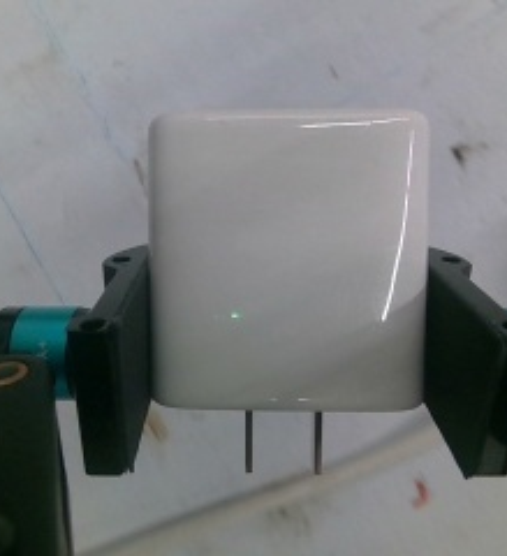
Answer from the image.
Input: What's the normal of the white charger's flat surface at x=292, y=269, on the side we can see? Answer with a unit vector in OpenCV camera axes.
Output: x=-0.03, y=0.08, z=-1.00
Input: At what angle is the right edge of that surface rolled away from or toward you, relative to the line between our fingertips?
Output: toward by 4 degrees
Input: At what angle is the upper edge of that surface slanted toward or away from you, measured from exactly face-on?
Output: toward by 4 degrees
